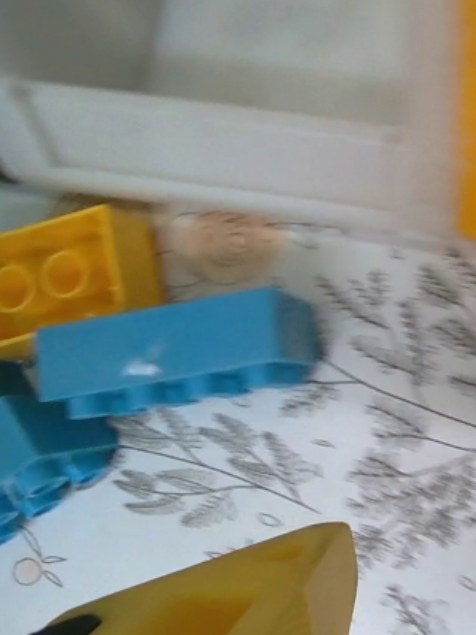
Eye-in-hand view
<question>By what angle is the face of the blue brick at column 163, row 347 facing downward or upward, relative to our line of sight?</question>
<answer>Up by 4 degrees.</answer>
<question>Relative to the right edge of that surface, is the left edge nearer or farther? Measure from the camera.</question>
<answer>Farther.</answer>
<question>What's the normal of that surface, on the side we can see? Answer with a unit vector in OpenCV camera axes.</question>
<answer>[-0.44, -0.10, -0.89]</answer>
